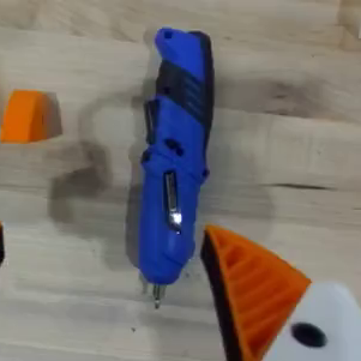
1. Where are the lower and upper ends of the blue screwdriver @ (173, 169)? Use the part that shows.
(156, 300) and (192, 29)
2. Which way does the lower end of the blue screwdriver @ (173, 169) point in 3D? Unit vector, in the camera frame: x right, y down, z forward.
(-0.13, 0.99, 0.05)
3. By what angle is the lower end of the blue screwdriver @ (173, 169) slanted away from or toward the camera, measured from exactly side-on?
Away by 2 deg
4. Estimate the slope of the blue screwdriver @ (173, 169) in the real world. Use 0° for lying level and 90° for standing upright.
2 deg
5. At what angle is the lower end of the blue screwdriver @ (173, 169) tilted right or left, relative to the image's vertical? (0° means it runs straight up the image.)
Left by 8 deg
